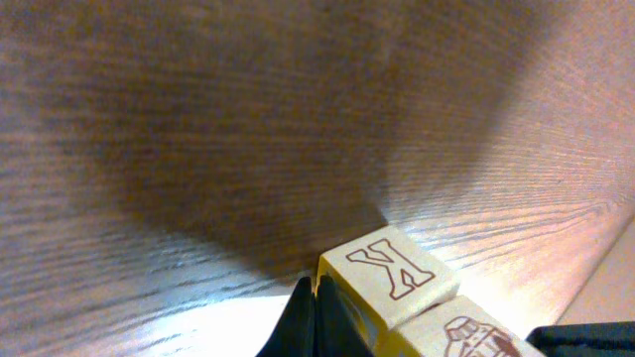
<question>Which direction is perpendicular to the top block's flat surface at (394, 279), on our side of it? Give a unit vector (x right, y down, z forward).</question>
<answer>(0.09, -0.83, -0.55)</answer>
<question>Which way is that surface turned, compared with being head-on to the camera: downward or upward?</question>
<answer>up</answer>
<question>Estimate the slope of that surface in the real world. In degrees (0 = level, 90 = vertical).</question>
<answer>85°</answer>
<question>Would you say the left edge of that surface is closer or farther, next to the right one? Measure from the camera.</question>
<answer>closer</answer>
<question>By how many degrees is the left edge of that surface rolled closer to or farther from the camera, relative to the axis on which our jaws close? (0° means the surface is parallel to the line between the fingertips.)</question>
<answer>closer by 5°</answer>
